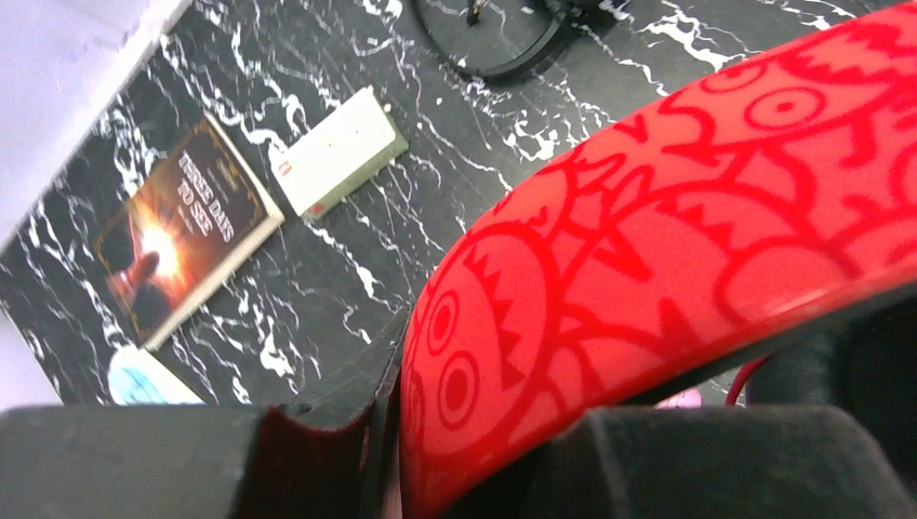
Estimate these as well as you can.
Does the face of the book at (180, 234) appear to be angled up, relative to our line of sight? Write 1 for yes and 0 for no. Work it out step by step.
Normal (right, down, forward): (-0.31, -0.08, -0.95)
Result: 1
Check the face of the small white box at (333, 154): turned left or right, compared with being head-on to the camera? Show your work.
Normal (right, down, forward): (-0.25, 0.01, -0.97)
Result: Left.
